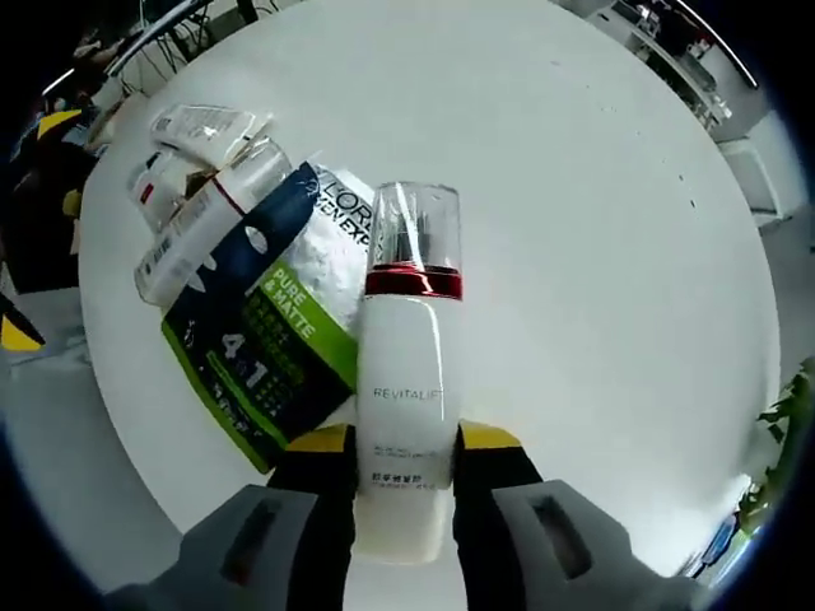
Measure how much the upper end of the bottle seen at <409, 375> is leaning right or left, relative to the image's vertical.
right by 3 deg

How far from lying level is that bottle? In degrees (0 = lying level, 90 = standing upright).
1 deg

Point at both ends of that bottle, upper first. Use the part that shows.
<416, 183> and <398, 563>

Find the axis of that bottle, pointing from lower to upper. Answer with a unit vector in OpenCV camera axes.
(0.04, -0.99, 0.17)

